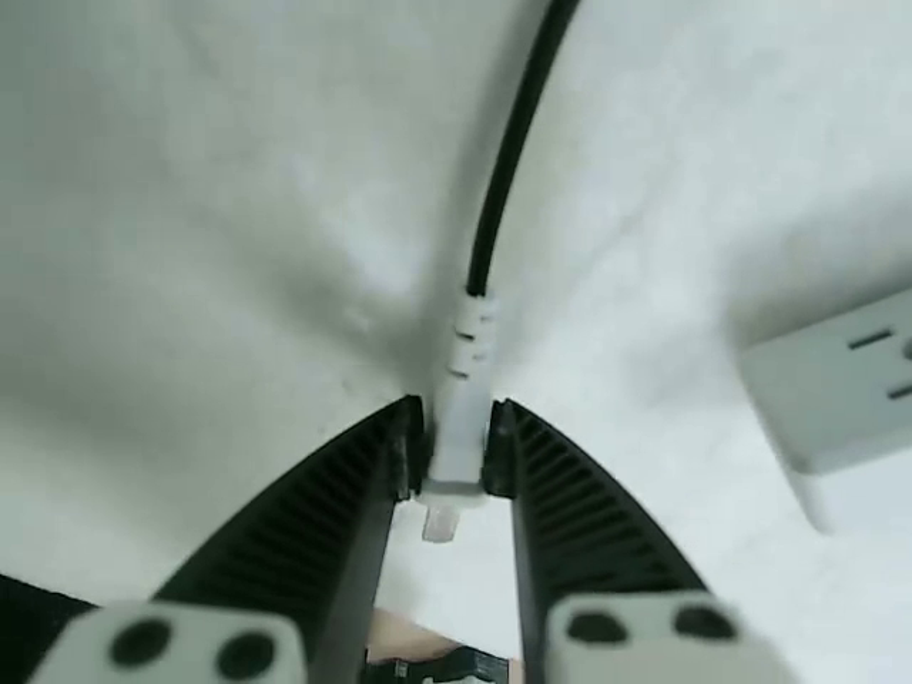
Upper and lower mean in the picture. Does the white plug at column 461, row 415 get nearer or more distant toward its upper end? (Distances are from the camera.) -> nearer
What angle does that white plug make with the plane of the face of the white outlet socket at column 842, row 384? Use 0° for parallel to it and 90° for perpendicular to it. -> 48°
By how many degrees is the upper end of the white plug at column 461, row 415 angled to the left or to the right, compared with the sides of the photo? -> 7° right
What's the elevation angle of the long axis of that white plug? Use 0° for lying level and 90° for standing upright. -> 17°
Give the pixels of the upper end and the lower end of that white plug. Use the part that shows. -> column 477, row 294 and column 445, row 543
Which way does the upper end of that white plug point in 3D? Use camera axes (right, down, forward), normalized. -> x=0.11, y=-0.92, z=-0.38
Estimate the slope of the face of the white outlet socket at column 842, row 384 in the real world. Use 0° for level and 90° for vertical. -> 87°
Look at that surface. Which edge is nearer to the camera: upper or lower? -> lower
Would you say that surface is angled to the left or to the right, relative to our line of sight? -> left
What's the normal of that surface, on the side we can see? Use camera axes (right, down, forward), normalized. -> x=-0.53, y=-0.66, z=-0.54
